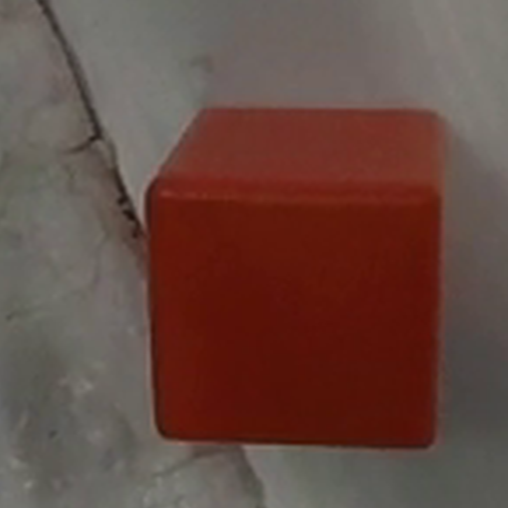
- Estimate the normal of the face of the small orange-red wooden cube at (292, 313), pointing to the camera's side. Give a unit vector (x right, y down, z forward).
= (-0.21, 0.35, -0.91)
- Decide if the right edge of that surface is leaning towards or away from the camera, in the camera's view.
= Towards
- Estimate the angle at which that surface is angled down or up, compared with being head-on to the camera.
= 23° down
